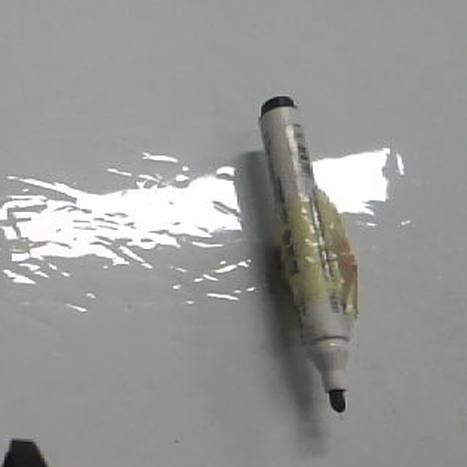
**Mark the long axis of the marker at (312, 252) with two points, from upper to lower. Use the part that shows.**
(278, 96) and (347, 410)

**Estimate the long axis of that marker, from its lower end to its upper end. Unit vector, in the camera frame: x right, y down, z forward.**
(-0.17, -0.92, 0.36)

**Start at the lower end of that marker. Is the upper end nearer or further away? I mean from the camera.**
Further away

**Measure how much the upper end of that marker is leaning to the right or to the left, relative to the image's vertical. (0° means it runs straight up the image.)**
Left by 12 degrees

